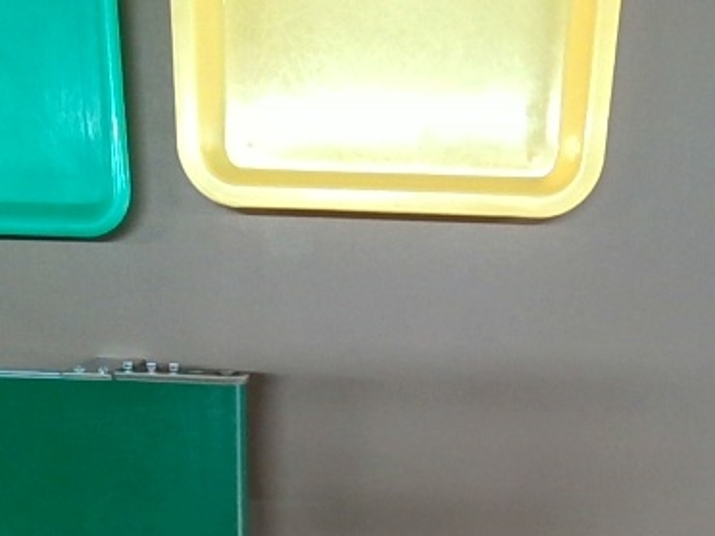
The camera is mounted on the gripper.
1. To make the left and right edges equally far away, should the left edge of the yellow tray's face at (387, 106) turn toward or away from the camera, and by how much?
Turn it toward the camera by 1°.
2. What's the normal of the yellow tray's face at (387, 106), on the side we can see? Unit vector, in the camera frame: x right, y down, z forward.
[-0.06, 0.05, -1.00]
